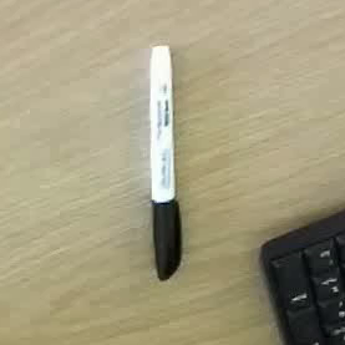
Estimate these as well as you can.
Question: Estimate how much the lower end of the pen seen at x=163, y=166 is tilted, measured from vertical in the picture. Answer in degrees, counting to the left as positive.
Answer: -3

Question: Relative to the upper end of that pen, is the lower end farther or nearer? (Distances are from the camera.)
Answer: farther

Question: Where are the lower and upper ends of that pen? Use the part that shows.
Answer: x=168, y=279 and x=157, y=46

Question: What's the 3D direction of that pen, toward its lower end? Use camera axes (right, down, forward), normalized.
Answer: (0.07, 0.94, 0.34)

